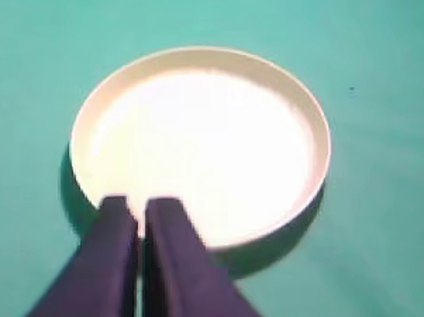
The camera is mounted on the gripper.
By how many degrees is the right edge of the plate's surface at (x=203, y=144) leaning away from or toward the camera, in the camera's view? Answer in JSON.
{"direction": "toward", "degrees": 3}

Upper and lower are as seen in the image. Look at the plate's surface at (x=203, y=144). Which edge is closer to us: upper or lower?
Lower

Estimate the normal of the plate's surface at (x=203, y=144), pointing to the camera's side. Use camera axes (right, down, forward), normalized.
(-0.03, -0.61, -0.79)

